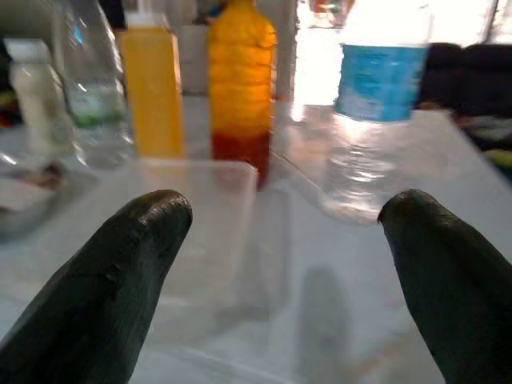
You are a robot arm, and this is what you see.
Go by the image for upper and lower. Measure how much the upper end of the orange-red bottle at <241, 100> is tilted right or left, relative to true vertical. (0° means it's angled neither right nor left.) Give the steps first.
Ends: upper <237, 0>; lower <245, 188>
Axis, lower to upper (right, down, forward): (-0.02, -0.86, -0.51)
Up: (0.02, -0.87, -0.49)
Result: 2° left
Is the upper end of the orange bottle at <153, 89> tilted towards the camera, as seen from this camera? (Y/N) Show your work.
Ends: upper <149, 12>; lower <157, 158>
Axis, lower to upper (right, down, forward): (0.11, -0.84, -0.53)
Result: Y
